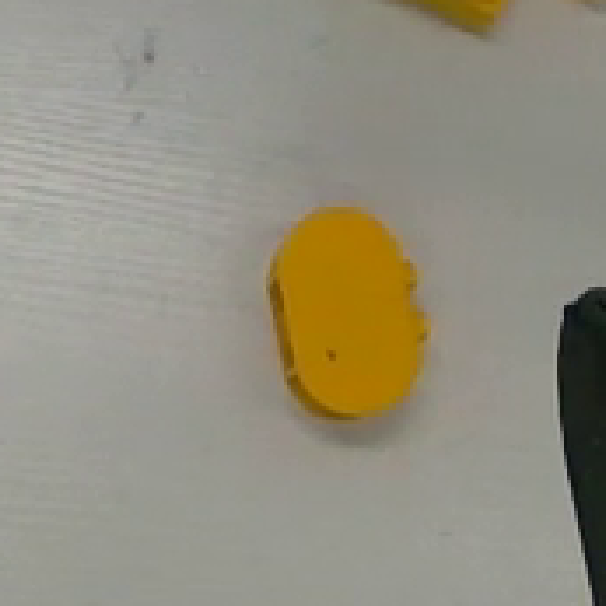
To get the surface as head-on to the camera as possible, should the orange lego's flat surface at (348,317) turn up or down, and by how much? turn it down by 7 degrees
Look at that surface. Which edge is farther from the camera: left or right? the right edge
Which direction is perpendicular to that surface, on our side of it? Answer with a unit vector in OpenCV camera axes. (0.14, -0.13, -0.98)
